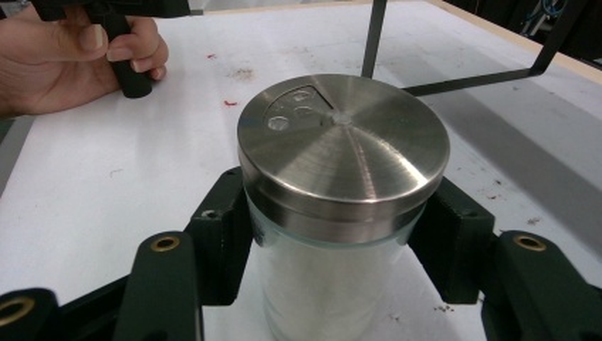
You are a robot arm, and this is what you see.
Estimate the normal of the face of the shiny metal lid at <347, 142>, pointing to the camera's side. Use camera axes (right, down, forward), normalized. [0.03, -0.71, -0.71]
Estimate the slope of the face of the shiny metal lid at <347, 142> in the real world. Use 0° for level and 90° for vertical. 1 degree
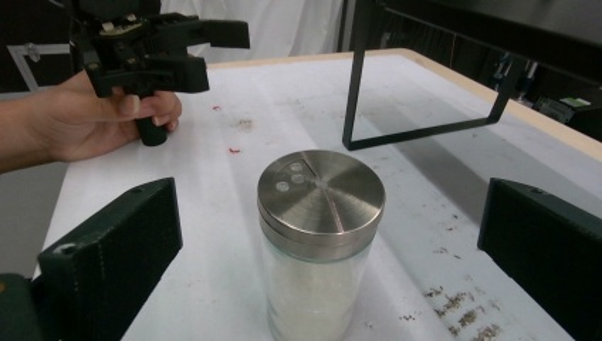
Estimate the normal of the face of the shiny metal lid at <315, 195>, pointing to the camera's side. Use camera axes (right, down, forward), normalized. [0.04, -0.78, -0.63]
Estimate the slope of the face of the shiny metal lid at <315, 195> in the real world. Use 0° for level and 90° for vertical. 0 degrees
